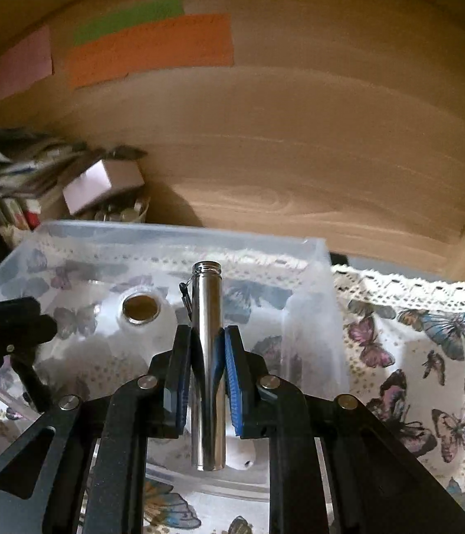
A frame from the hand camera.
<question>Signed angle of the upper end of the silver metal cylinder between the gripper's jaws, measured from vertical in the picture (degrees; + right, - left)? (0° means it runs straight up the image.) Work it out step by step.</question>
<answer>Ends: upper (205, 261); lower (208, 470)
Result: -1</answer>
